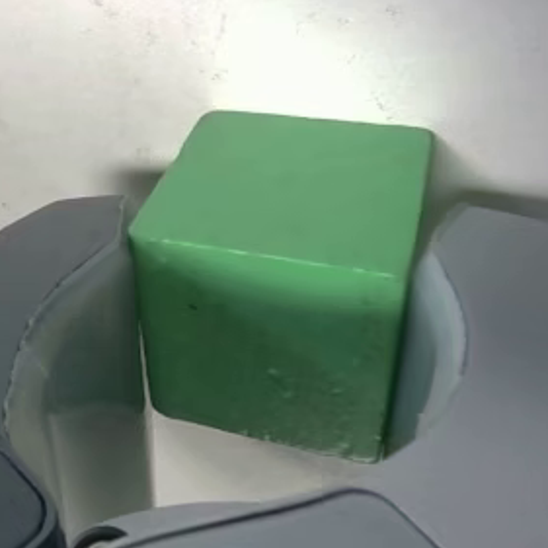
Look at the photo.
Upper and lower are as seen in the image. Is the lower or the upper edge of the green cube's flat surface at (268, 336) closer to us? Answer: Upper.
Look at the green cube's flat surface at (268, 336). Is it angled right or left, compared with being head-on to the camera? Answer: Left.
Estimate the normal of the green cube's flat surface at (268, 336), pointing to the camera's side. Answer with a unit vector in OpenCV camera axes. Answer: [-0.24, 0.55, -0.80]
